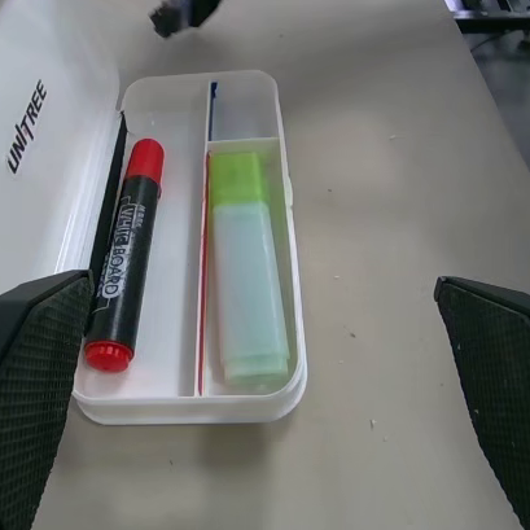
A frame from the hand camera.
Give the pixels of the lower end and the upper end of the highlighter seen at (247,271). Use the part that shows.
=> (259,393) and (234,150)
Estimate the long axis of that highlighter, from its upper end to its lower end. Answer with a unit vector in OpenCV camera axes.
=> x=0.11, y=0.83, z=-0.54
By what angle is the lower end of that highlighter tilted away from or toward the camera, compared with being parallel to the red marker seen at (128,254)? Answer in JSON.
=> {"direction": "away", "degrees": 2}
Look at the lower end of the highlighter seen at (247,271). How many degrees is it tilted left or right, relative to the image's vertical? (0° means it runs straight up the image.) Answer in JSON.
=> {"direction": "right", "degrees": 6}
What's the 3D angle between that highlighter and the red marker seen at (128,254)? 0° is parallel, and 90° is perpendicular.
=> 6 deg
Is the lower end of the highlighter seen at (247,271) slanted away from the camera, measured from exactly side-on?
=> no
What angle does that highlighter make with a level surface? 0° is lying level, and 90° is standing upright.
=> 2 deg
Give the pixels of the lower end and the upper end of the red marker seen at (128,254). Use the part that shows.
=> (107,372) and (149,138)
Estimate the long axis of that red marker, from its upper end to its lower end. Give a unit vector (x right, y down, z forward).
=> x=0.01, y=0.81, z=-0.58
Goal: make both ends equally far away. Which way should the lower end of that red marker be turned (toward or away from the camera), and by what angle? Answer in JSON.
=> {"turn": "away", "degrees": 38}
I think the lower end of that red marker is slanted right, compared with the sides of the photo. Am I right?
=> no
